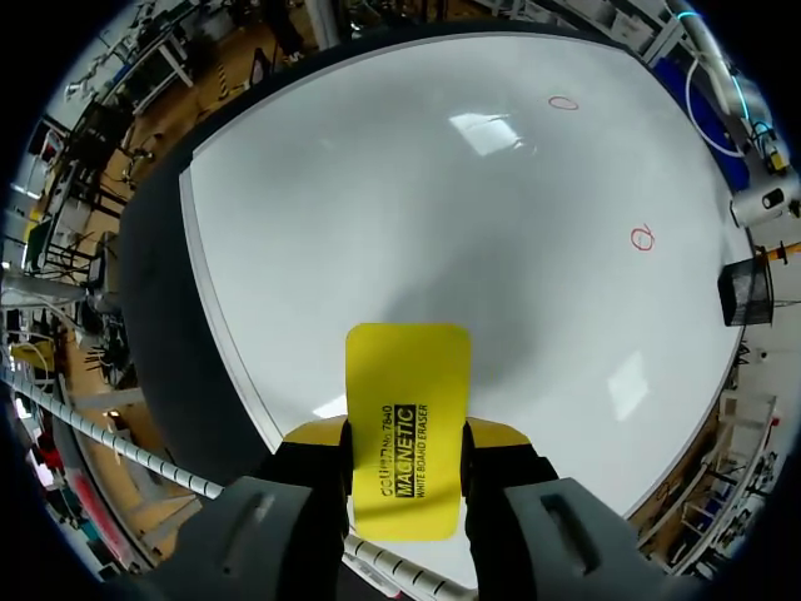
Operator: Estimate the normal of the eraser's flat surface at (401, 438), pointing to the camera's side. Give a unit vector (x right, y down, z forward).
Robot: x=0.00, y=-0.14, z=-0.99
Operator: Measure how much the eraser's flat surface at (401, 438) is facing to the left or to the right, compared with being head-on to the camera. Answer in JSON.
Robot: {"direction": "none", "degrees": 0}
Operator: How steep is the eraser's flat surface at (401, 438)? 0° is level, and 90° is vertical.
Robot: 3 degrees
